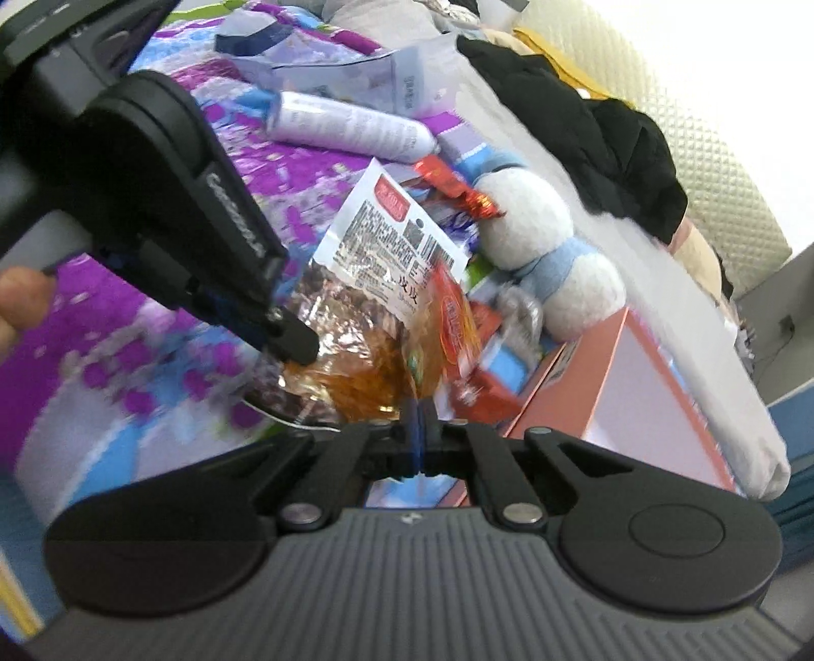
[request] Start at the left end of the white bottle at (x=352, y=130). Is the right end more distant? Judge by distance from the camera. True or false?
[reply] true
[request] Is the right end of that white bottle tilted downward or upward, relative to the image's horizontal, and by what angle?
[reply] downward by 12 degrees
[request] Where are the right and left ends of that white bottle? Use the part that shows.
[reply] (x=435, y=151) and (x=268, y=114)
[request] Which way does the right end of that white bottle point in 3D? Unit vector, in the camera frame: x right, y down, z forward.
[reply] (0.80, -0.08, 0.60)
